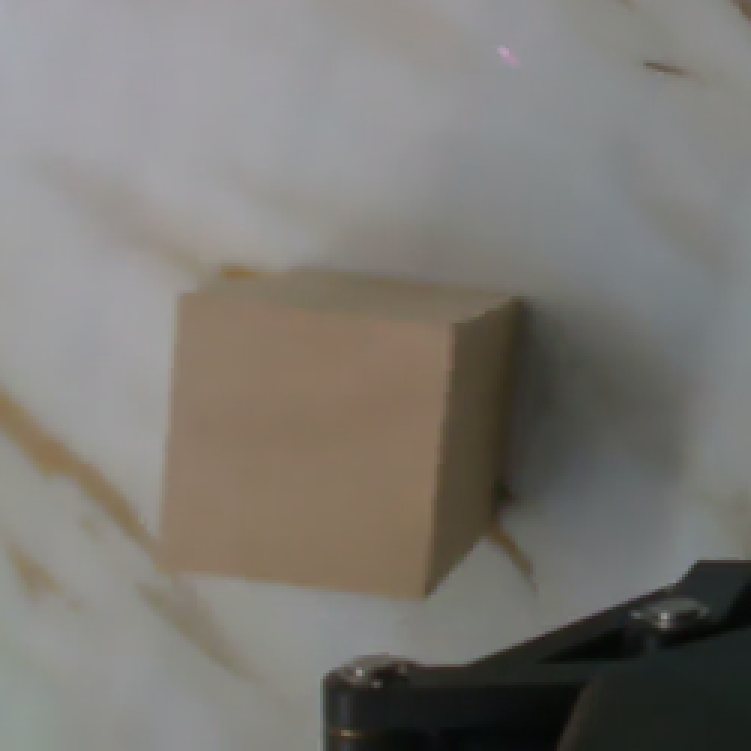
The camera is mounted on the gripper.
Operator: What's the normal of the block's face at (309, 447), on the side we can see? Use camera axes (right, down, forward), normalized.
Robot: x=-0.30, y=0.17, z=-0.94
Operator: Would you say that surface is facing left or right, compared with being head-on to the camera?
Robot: Left
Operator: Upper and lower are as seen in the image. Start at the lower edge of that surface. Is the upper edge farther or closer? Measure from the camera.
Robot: Closer
